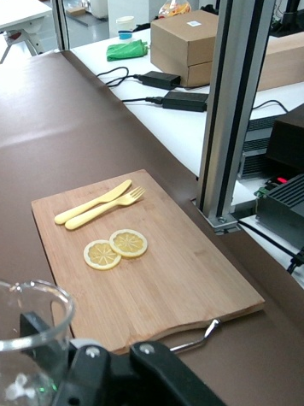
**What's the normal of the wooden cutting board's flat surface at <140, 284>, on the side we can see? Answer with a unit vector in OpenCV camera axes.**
(0.03, -0.76, -0.65)

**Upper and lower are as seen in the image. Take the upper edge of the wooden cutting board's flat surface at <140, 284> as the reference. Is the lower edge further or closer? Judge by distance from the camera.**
closer

